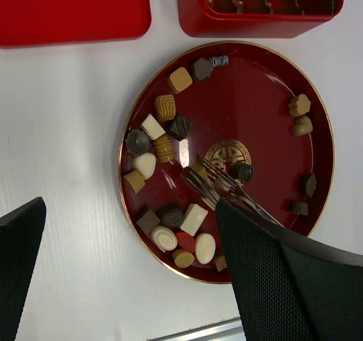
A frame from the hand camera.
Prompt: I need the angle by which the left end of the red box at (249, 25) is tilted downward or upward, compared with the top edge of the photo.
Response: 1 deg up

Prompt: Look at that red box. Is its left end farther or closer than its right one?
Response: Closer

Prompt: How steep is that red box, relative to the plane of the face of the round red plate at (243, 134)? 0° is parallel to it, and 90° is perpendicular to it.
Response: 4 deg

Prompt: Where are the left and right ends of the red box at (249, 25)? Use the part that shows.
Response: (176, 24) and (335, 26)

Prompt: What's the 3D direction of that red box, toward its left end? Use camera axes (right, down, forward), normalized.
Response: (-0.94, 0.08, -0.33)

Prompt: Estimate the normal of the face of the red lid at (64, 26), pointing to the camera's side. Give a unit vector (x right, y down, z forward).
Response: (0.39, 0.06, -0.92)

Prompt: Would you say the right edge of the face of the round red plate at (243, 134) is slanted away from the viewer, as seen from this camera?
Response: Yes

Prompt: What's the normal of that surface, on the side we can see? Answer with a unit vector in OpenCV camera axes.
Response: (0.40, 0.09, -0.91)

